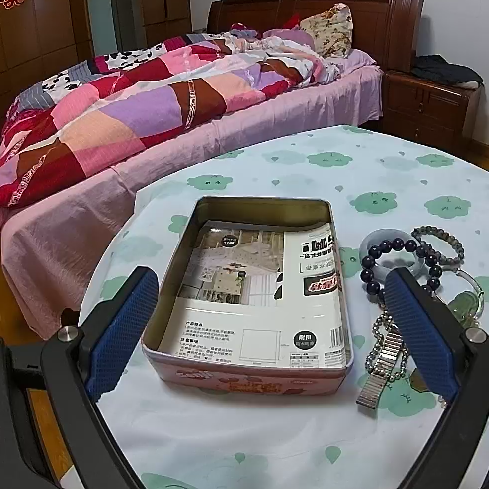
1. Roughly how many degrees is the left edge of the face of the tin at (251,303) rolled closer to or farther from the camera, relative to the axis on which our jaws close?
farther from the camera by 1 degree
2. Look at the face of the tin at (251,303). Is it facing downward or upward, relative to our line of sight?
upward
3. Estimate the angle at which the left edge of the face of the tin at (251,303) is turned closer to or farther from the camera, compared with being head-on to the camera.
farther from the camera by 4 degrees
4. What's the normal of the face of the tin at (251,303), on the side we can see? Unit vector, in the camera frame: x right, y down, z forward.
[-0.06, -0.73, -0.68]
